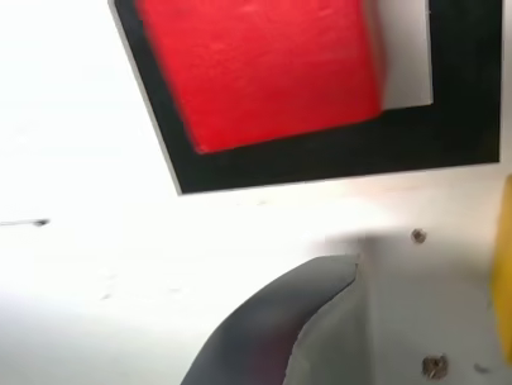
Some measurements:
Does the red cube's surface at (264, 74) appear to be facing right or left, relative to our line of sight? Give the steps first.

Normal (right, down, forward): x=-0.24, y=0.41, z=-0.88
Result: left

